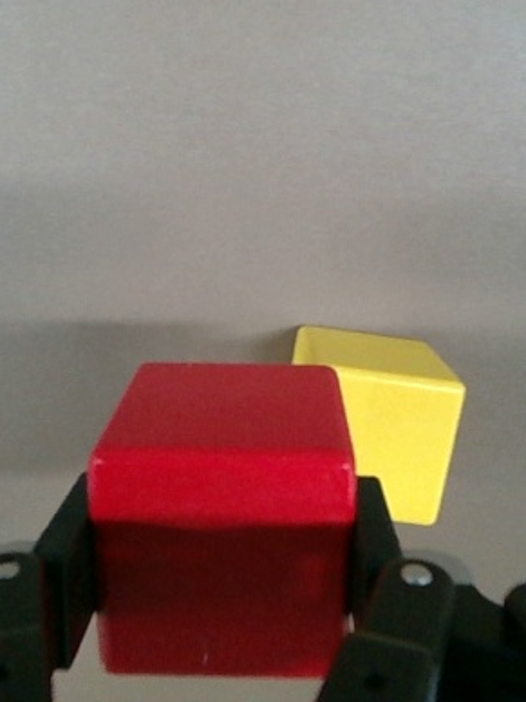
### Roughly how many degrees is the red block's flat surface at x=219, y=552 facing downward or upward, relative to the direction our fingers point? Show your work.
Normal (right, down, forward): x=-0.01, y=0.25, z=-0.97
Fingers: x=0.02, y=-0.19, z=0.98
Result: 3° down

